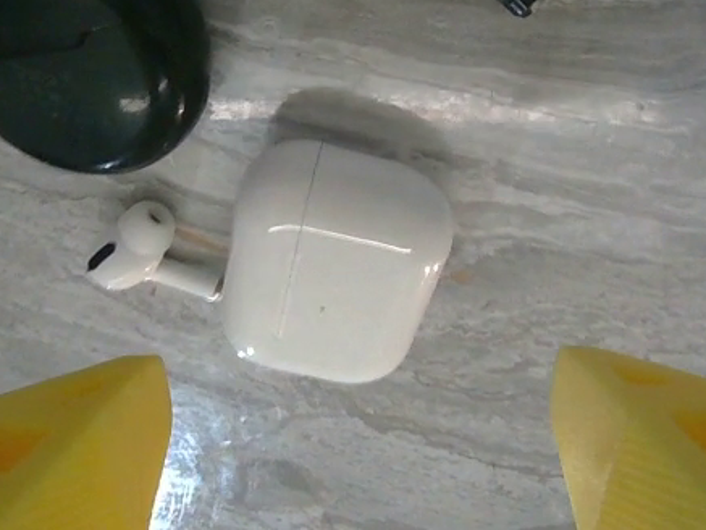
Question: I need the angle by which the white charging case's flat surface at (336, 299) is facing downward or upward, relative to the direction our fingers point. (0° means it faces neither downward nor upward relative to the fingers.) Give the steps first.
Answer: Normal (right, down, forward): (-0.03, 0.67, -0.74)
Fingers: (0.00, -0.59, 0.81)
Result: down by 6°

